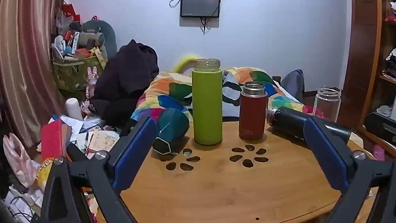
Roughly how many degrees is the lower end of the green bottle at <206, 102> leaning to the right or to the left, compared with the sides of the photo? 1 degree right.
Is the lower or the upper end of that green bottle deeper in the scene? Lower.
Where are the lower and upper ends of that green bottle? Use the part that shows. <208, 145> and <206, 58>
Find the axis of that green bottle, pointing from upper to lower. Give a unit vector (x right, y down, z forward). x=0.04, y=0.92, z=0.39
